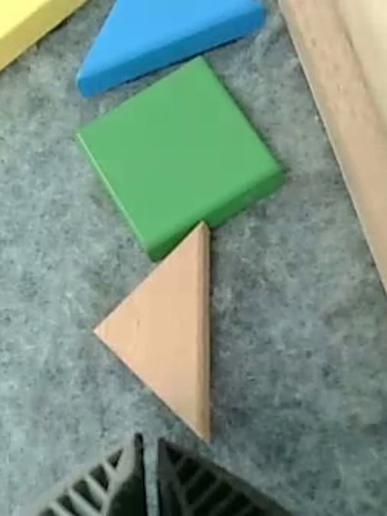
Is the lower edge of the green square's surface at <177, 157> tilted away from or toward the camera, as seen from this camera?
toward

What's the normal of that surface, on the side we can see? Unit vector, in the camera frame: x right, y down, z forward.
[-0.13, -0.36, -0.92]

